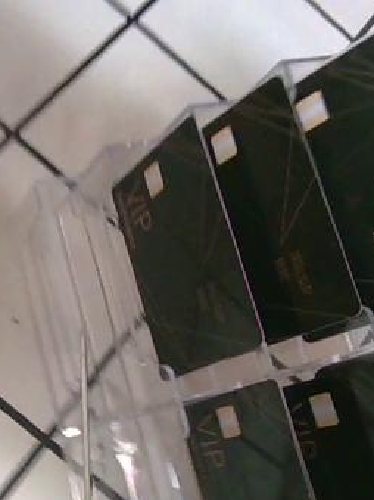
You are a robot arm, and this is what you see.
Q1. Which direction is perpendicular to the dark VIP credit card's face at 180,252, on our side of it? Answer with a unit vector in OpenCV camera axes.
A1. x=-0.71, y=0.00, z=-0.70

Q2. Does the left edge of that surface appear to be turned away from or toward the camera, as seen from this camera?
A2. Away.

